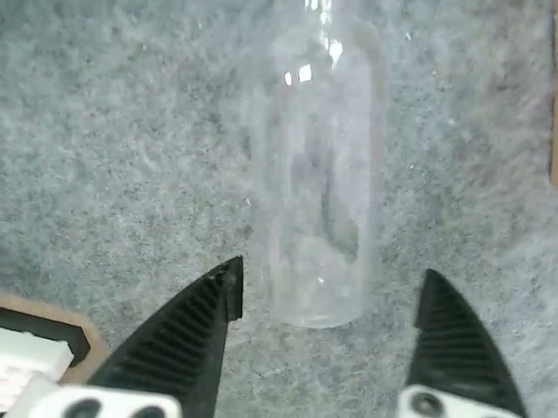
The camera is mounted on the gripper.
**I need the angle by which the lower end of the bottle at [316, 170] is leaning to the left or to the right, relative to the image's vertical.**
1 deg left

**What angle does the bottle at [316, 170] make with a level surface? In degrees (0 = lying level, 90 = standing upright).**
1 deg

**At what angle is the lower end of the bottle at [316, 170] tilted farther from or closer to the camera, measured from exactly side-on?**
20 deg farther

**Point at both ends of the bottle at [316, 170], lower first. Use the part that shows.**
[312, 327] and [320, 0]

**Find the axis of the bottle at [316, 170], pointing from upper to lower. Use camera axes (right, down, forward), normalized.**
(0.02, 0.92, 0.38)

